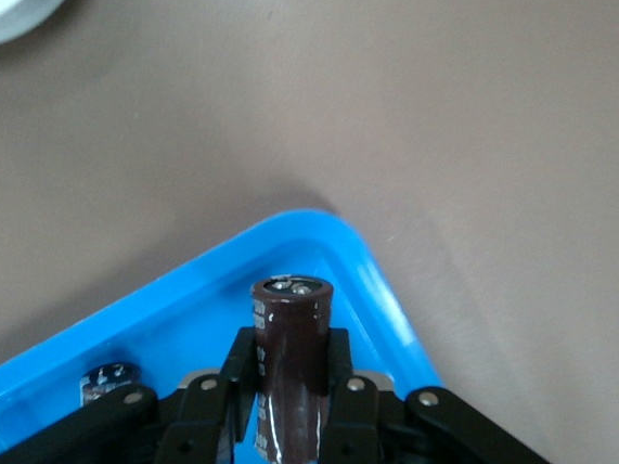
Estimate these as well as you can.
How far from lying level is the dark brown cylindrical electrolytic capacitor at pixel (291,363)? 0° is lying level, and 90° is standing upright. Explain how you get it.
Ends: lower (293,463); upper (288,276)
Axis, upper to lower (right, down, forward): [0.02, 0.99, 0.15]
Up: [0.01, 0.16, -0.99]
Result: 1 deg.
